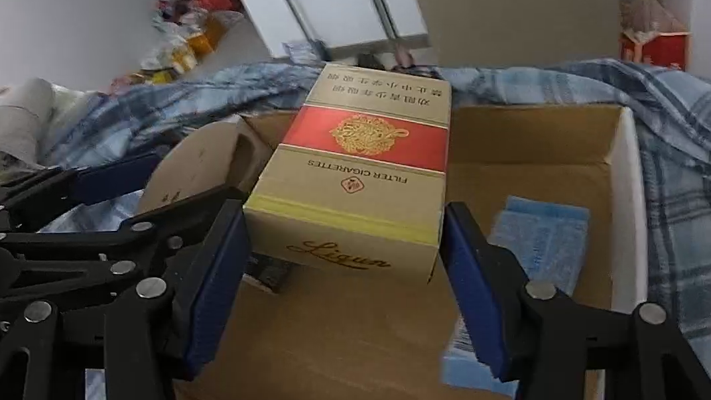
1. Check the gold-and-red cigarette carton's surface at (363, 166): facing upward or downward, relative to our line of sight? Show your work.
Normal (right, down, forward): [0.01, -0.65, -0.76]
Result: upward
